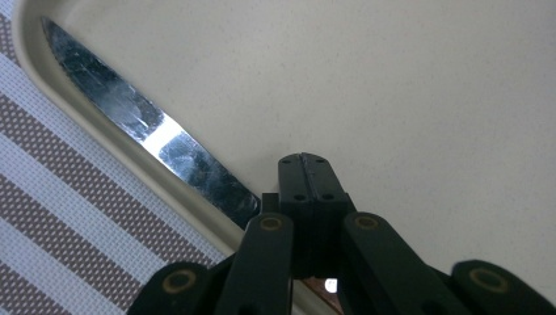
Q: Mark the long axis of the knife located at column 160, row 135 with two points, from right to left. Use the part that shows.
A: column 255, row 216 and column 31, row 26
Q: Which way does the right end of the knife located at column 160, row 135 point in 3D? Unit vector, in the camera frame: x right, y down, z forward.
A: (0.75, 0.66, 0.07)
